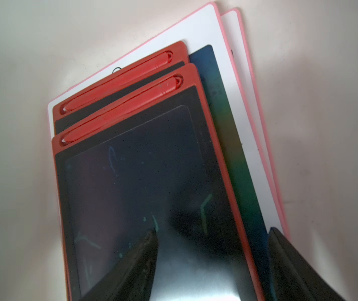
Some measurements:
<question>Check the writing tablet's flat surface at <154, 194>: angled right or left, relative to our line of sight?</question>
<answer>left</answer>
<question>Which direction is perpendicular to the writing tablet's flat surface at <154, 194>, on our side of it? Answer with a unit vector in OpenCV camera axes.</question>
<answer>x=-0.46, y=-0.05, z=-0.89</answer>
